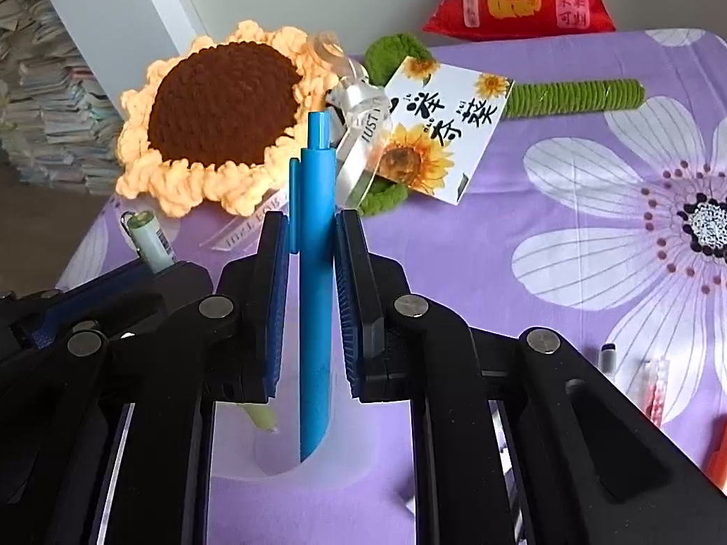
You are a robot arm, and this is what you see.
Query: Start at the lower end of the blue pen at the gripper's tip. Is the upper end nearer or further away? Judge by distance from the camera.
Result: nearer
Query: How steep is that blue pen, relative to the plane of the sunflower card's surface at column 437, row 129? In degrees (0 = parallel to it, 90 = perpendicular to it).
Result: 43 degrees
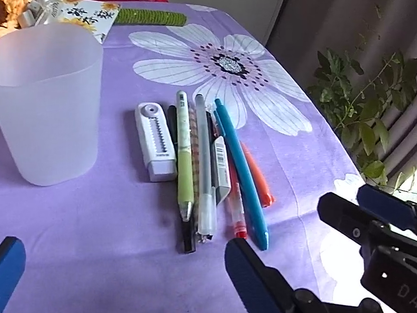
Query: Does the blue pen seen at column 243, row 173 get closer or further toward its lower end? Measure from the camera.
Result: closer
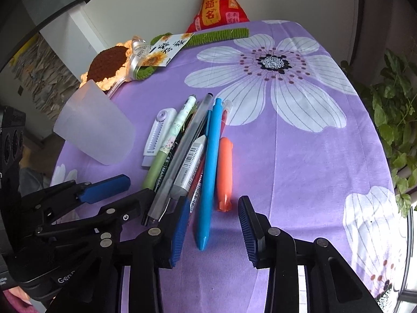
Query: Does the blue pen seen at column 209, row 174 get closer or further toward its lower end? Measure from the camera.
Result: closer
